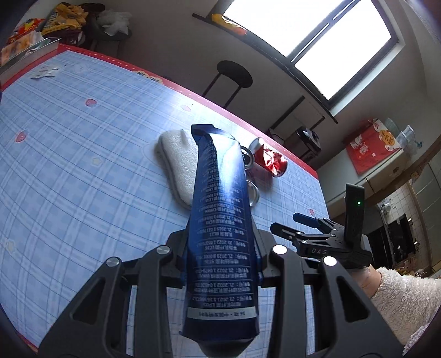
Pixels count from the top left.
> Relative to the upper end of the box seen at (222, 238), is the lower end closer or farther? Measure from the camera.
closer
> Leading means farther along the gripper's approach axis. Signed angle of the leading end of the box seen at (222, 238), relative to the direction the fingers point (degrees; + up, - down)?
33
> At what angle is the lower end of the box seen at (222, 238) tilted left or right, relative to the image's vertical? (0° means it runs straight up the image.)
1° right
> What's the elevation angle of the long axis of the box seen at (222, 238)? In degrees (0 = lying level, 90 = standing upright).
5°
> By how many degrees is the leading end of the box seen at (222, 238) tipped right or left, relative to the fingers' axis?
1° left
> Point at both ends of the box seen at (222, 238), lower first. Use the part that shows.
(224, 350) and (219, 123)
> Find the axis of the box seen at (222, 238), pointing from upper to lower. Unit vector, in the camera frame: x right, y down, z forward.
(0.02, 0.75, -0.66)
